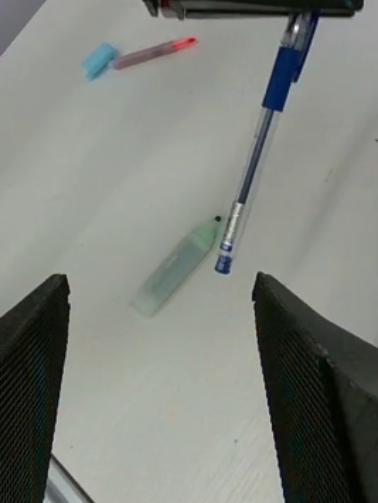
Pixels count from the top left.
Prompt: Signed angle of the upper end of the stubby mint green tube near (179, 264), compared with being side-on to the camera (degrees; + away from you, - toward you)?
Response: -1

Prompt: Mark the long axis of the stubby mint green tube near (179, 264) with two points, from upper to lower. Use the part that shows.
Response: (220, 217) and (138, 311)

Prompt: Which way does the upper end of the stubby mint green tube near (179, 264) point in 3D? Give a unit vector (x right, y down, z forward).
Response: x=0.66, y=-0.75, z=0.01

